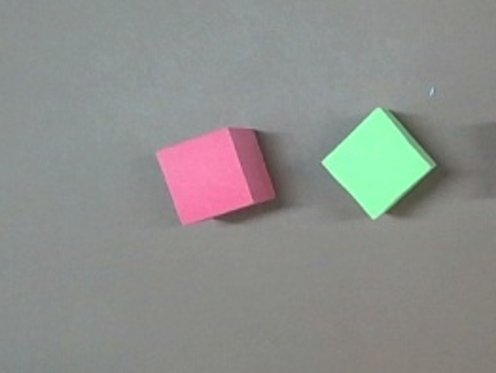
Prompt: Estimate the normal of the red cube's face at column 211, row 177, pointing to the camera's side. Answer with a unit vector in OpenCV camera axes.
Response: x=-0.34, y=0.04, z=-0.94

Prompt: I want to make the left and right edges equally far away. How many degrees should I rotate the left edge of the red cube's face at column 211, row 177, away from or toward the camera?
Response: Turn it toward the camera by 23°

